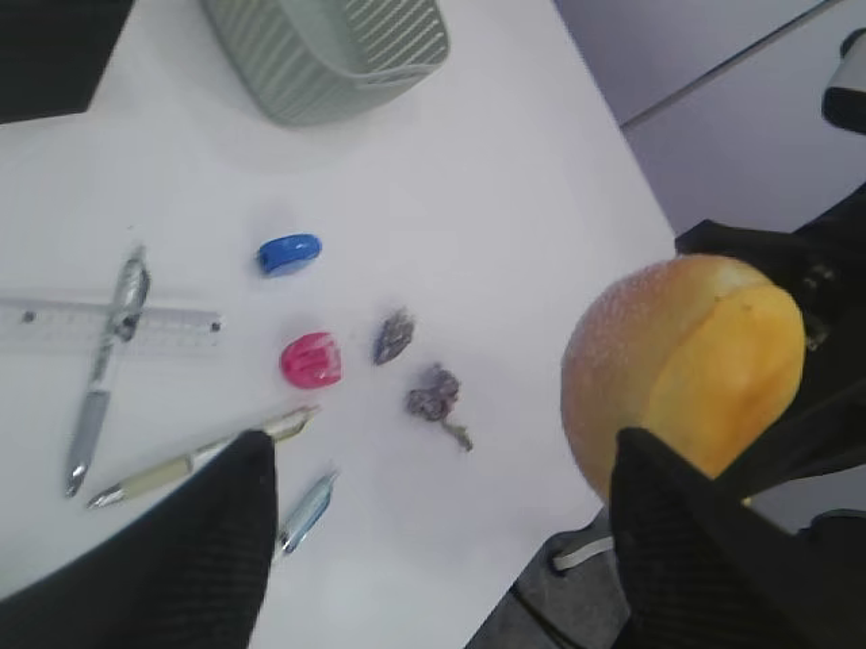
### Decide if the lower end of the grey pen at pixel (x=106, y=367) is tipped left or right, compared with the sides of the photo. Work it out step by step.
Ends: lower (x=66, y=496); upper (x=142, y=246)
Result: left

